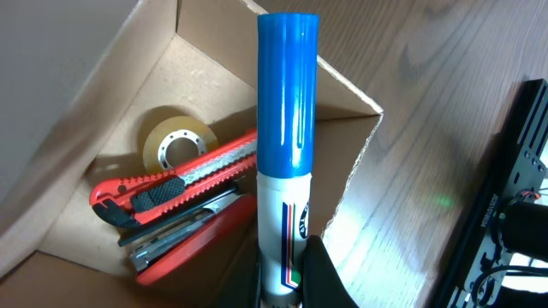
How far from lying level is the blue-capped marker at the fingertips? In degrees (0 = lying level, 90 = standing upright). 7°
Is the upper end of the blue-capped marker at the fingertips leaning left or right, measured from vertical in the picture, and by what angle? 1° right
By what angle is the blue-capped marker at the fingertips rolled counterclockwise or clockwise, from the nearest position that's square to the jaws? 0°
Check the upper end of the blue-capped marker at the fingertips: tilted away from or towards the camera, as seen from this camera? towards the camera
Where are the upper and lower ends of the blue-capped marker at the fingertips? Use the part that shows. <287, 13> and <282, 306>
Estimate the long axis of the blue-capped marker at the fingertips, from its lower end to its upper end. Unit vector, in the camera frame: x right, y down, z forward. x=0.01, y=-0.98, z=-0.21
